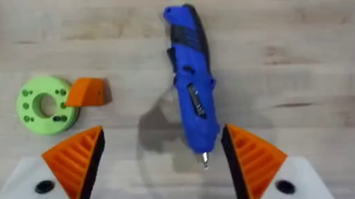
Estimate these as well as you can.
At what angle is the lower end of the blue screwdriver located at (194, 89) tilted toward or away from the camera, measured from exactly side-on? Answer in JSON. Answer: {"direction": "toward", "degrees": 6}
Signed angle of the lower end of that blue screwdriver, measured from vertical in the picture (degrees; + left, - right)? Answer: -8
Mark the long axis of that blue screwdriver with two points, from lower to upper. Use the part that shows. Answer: (205, 169) and (183, 3)
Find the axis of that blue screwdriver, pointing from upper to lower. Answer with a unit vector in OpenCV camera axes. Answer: x=0.13, y=0.99, z=-0.07
